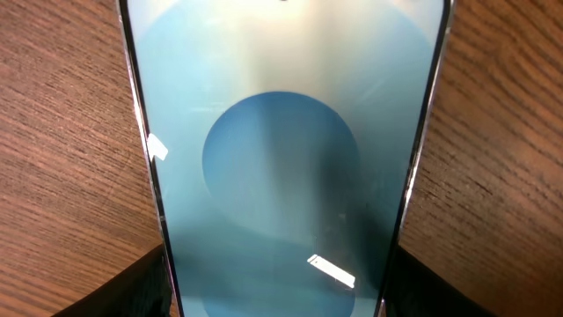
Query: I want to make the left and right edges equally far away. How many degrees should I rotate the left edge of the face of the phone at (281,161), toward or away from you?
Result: Turn it 1° away from me.
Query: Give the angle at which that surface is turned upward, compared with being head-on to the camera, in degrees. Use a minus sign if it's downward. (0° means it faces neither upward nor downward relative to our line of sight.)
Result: -17
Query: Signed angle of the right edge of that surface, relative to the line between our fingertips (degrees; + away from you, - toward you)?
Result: 1
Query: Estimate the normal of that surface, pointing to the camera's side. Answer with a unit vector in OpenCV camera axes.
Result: (0.02, 0.28, -0.96)
